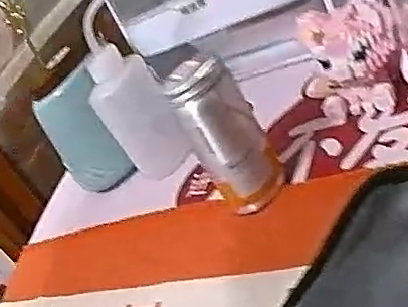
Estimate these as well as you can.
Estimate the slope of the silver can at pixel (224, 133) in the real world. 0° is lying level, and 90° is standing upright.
83°

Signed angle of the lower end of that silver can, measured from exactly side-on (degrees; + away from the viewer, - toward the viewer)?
21

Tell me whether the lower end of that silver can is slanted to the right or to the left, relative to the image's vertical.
To the right

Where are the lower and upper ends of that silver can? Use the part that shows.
(266, 204) and (186, 60)

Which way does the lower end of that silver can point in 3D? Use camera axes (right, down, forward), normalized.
[0.53, 0.77, 0.36]

